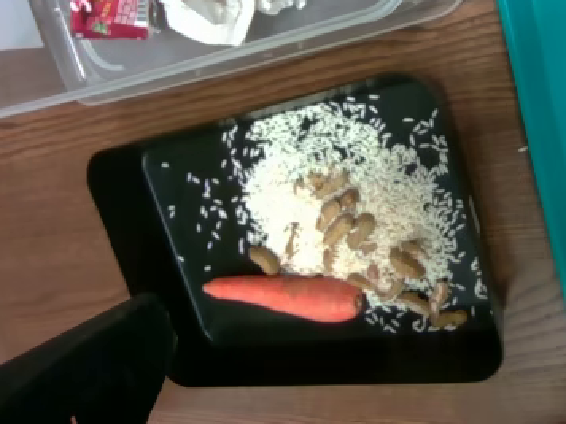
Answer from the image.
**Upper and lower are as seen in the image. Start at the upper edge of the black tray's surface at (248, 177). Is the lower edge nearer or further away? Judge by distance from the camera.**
Further away

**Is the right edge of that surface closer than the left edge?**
Yes

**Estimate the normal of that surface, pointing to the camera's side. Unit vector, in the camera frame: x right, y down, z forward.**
[-0.55, 0.34, -0.76]

